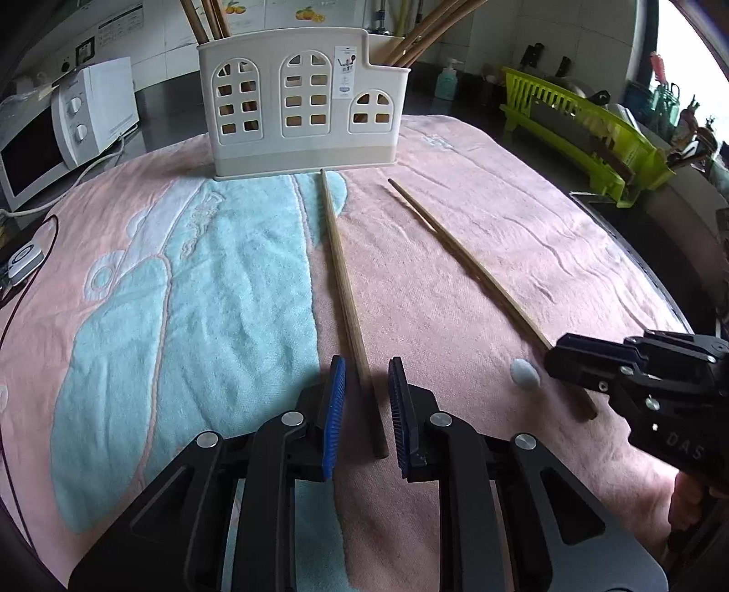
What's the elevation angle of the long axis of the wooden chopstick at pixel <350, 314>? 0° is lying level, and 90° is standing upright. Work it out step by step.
Ends: upper <321, 169>; lower <383, 458>
Axis, lower to upper (right, down, forward): (-0.20, -0.78, 0.59)
Up: (0.08, -0.63, -0.77)
Result: 1 degree
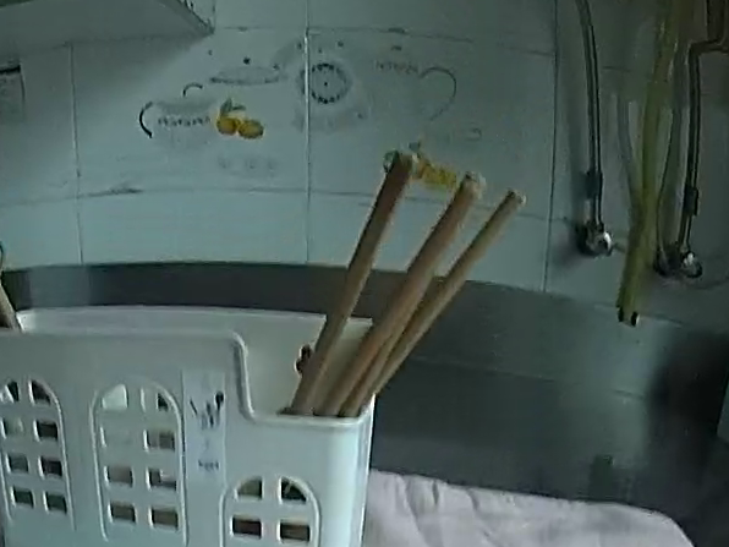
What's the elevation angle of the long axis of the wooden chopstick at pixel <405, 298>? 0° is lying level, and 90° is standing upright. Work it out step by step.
Ends: upper <477, 177>; lower <332, 422>
Axis, lower to upper (right, down, forward): (0.39, -0.76, -0.52)
Up: (0.05, -0.99, -0.10)
Result: 56 degrees
